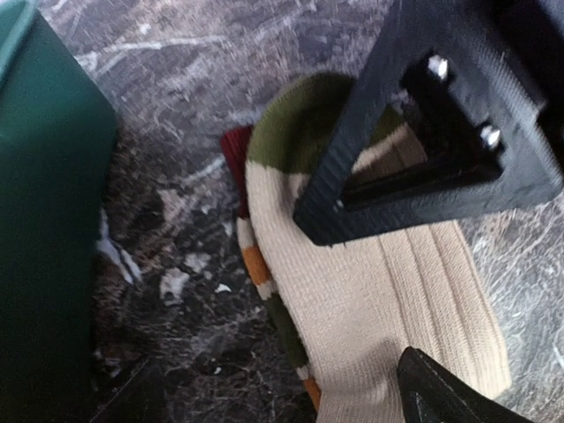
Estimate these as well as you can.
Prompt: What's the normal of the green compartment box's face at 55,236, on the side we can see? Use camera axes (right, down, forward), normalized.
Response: [1.00, 0.05, 0.03]

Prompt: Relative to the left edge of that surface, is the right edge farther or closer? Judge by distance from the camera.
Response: farther

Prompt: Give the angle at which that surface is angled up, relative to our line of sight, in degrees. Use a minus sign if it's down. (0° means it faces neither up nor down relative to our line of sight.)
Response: -7

